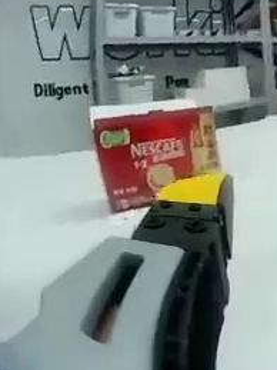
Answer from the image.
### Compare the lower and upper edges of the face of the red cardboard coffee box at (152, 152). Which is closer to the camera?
upper

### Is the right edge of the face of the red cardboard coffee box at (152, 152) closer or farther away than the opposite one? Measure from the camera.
farther away

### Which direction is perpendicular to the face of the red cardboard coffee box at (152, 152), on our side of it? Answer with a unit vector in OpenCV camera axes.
[0.24, 0.29, -0.93]

